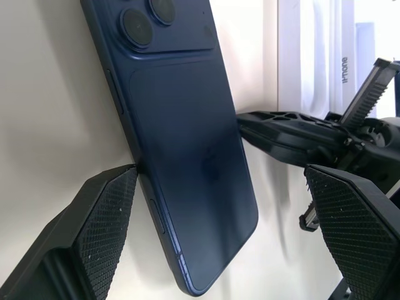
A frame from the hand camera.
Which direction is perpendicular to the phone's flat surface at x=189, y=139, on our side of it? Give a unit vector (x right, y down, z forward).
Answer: [0.75, -0.02, -0.66]
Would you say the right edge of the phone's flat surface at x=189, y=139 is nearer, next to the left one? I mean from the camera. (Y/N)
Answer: N
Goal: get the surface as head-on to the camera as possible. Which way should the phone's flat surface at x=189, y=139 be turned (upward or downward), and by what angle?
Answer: turn it 4 deg downward
